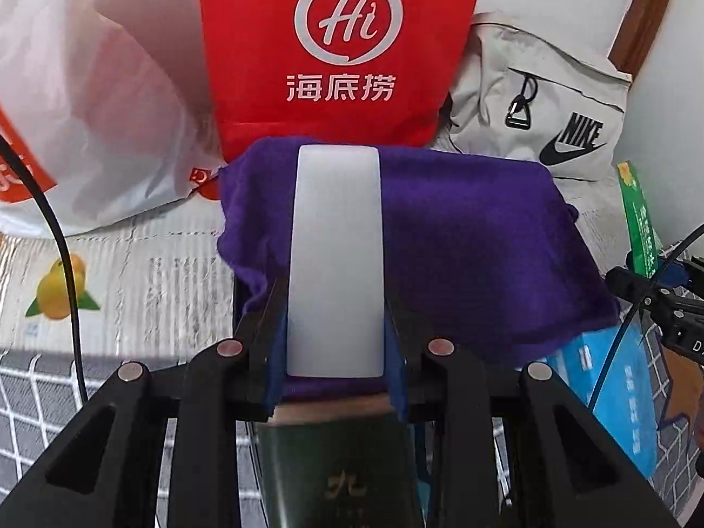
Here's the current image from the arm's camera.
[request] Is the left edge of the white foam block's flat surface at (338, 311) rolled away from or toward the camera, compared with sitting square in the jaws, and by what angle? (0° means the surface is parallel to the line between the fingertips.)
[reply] Toward the camera by 7°.
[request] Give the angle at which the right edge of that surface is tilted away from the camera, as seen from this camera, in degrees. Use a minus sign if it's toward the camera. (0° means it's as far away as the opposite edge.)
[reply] 9
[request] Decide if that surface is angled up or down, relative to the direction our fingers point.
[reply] Up.
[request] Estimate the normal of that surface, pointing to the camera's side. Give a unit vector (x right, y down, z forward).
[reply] (0.19, -0.14, -0.97)
